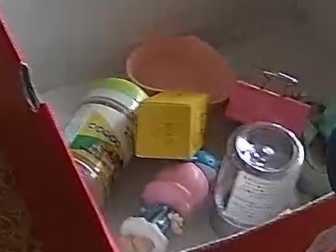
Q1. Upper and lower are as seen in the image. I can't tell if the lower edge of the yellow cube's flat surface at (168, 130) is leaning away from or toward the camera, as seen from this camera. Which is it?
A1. away

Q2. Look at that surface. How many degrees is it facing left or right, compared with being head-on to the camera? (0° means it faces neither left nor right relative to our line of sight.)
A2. left by 8°

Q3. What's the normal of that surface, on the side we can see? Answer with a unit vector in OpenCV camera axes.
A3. (-0.15, 0.15, -0.98)

